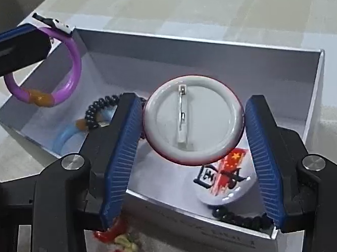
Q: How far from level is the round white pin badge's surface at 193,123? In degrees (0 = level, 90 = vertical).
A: 23°
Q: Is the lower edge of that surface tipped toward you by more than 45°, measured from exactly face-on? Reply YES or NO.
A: NO
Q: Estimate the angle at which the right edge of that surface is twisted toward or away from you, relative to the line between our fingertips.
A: 3° away
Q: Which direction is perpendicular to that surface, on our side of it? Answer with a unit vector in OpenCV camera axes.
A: (-0.02, -0.36, -0.93)
